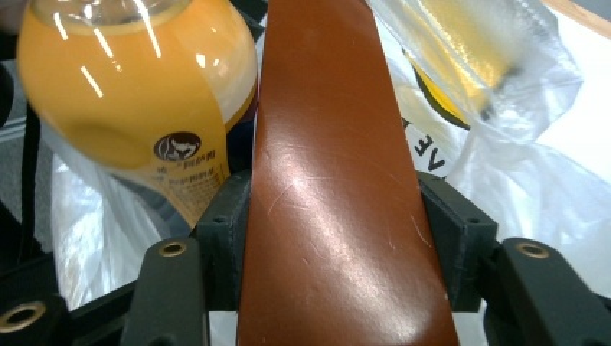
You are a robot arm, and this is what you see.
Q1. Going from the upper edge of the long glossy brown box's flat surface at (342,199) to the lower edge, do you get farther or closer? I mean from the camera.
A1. Closer

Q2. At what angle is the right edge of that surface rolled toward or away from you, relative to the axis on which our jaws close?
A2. Away by 3°

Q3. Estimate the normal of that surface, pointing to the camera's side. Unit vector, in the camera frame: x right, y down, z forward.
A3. (0.06, -0.53, -0.85)

